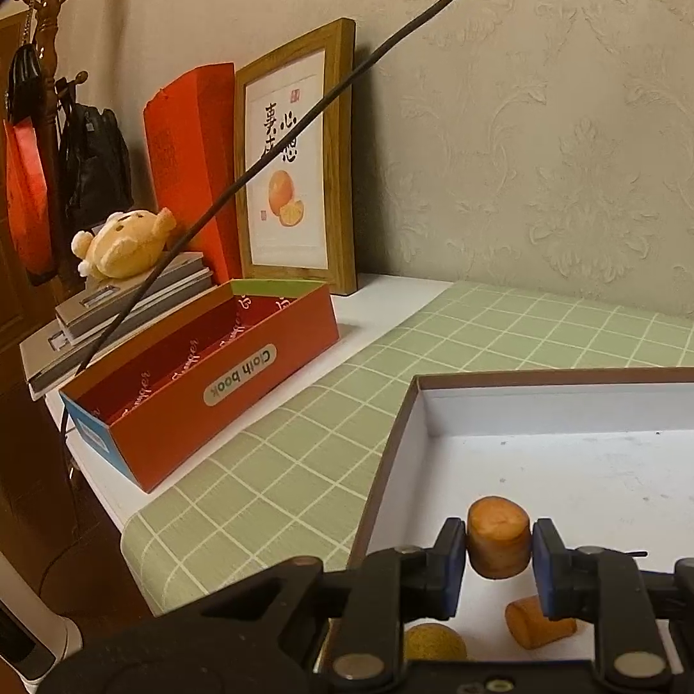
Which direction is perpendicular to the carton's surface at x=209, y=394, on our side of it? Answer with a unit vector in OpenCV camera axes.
(0.73, 0.11, -0.67)
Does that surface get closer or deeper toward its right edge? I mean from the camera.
deeper
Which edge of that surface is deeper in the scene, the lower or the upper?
lower
